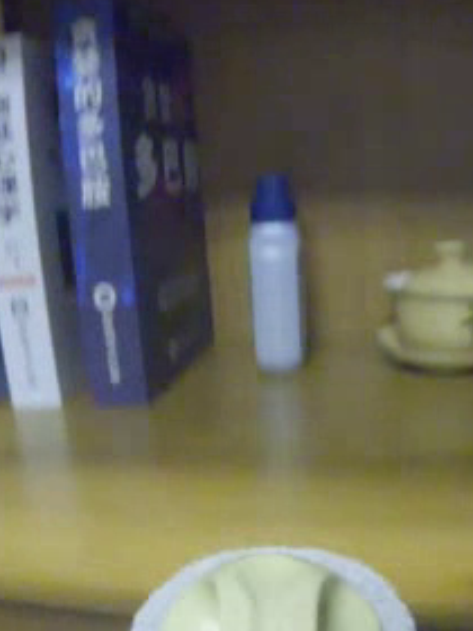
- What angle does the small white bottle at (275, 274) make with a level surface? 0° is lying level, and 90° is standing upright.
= 81°
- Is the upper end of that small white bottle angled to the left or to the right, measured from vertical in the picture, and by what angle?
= 3° left
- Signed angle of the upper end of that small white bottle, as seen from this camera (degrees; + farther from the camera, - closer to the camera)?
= -2
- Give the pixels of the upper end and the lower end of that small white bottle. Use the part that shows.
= (270, 174) and (280, 375)
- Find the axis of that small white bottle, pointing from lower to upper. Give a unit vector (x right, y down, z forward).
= x=-0.05, y=-0.99, z=-0.10
